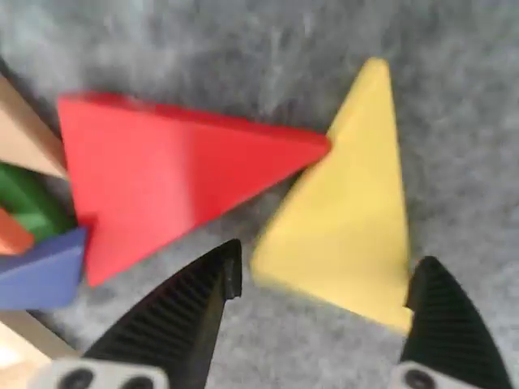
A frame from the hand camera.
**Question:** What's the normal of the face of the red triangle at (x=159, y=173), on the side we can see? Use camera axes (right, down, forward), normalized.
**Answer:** x=-0.04, y=0.52, z=-0.85

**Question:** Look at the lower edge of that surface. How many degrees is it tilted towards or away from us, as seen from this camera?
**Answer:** 30° away from us.

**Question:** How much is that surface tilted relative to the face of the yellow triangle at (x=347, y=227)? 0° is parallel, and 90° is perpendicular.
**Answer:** 2°.

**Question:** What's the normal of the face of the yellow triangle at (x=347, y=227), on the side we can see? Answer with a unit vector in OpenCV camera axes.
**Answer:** x=-0.03, y=0.49, z=-0.87

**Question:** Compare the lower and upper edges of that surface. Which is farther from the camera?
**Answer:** The lower edge.

